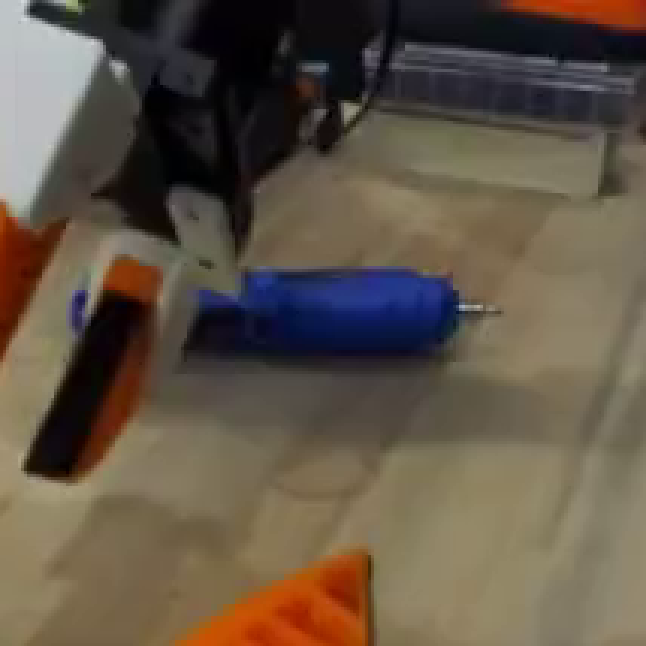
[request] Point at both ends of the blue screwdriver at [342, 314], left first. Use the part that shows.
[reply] [187, 315] and [496, 313]
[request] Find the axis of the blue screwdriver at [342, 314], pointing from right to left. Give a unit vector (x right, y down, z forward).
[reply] (-1.00, 0.01, 0.01)
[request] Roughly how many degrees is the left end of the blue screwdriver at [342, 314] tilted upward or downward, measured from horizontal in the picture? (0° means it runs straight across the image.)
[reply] 0°
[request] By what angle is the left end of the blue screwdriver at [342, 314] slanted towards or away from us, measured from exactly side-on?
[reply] towards by 1°
